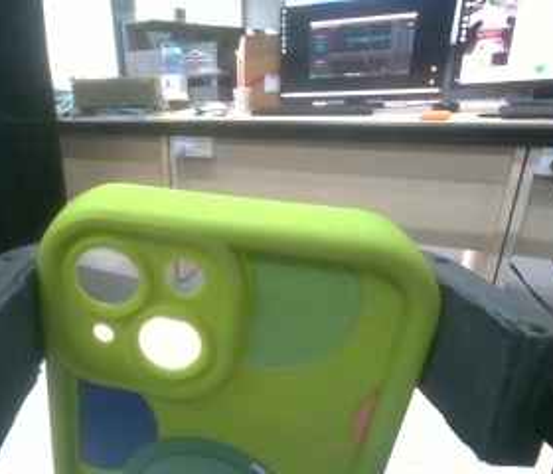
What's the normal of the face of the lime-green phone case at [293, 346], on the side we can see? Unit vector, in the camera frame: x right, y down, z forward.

[0.10, 0.27, -0.96]

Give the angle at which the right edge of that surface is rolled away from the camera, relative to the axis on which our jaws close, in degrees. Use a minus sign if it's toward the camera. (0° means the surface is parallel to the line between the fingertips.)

-7

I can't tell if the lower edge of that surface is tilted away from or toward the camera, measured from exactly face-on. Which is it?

away

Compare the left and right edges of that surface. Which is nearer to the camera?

left

